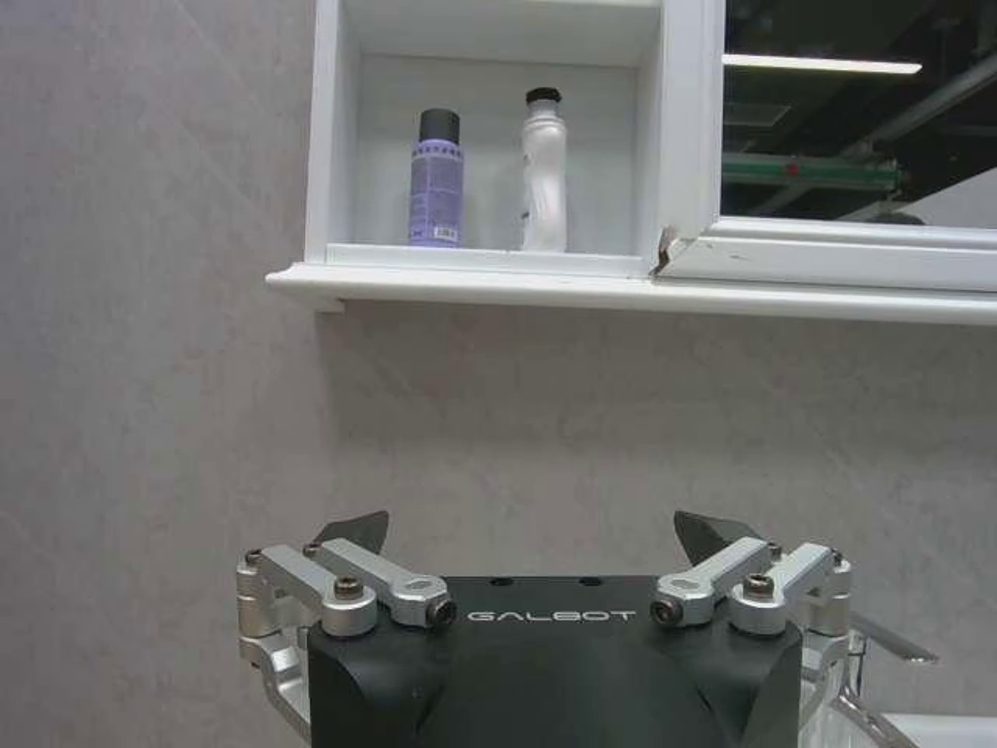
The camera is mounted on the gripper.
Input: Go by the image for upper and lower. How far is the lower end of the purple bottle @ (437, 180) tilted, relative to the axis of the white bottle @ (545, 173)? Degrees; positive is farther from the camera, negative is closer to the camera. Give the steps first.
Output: Ends: lower (432, 246); upper (442, 109)
Axis, upper to lower (right, down, forward): (-0.06, 0.99, -0.10)
Other ends: lower (545, 252); upper (544, 87)
Other axis, upper to lower: (0.00, 1.00, -0.08)
Result: -1
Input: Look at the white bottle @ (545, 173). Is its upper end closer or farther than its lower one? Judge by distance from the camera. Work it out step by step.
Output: Ends: upper (544, 87); lower (545, 252)
Axis, lower to upper (right, down, forward): (0.00, -1.00, 0.08)
Result: farther
